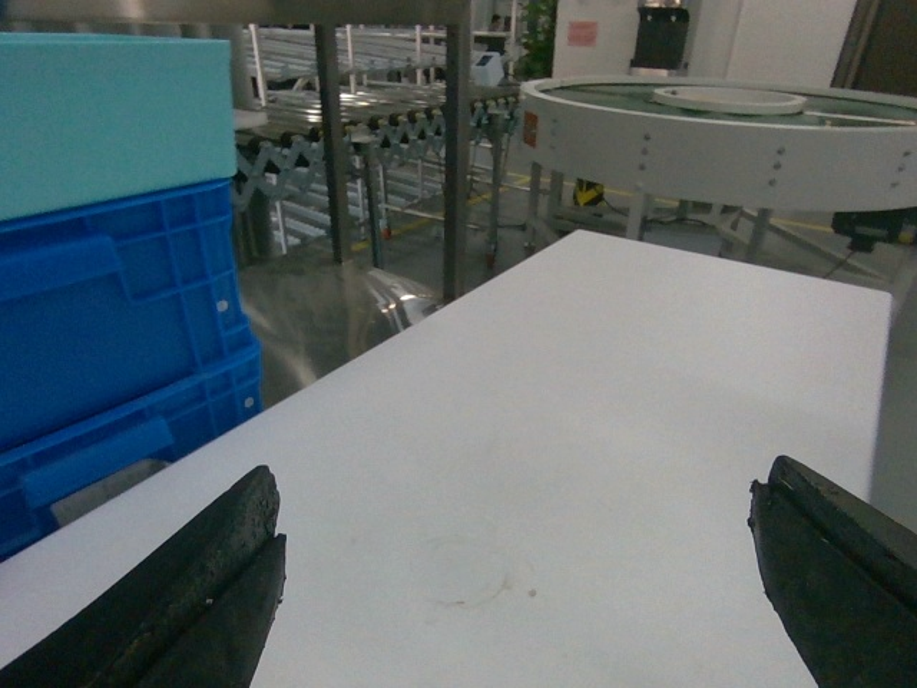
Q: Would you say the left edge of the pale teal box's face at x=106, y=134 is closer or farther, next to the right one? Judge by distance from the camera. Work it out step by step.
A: Normal (right, down, forward): [0.77, 0.34, -0.54]
Result: Closer.
